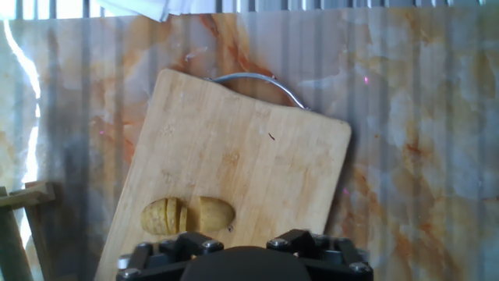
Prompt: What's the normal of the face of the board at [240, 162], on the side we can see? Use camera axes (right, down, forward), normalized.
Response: x=0.00, y=-0.01, z=-1.00

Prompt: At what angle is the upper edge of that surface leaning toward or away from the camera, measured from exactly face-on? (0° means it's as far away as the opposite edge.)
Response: Toward by 3°

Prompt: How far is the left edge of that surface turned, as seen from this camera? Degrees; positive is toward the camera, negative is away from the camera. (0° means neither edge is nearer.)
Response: -1

